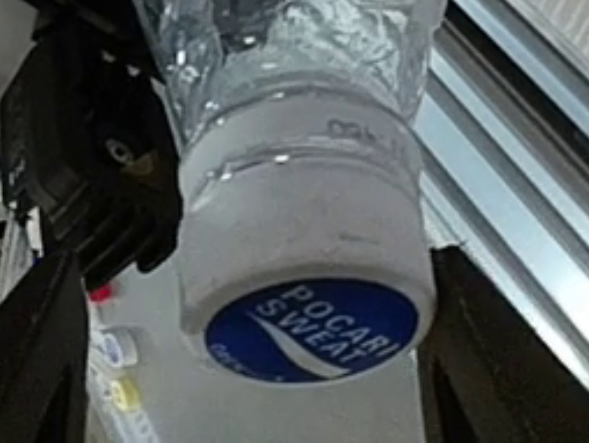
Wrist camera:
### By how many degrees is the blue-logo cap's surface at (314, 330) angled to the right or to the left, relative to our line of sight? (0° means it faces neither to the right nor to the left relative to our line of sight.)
6° right

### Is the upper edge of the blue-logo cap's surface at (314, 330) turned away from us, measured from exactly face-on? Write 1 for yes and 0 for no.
0

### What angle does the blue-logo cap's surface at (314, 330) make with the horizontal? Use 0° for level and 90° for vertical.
59°

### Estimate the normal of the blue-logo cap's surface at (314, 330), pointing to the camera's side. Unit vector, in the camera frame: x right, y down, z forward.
[0.04, 0.70, -0.71]

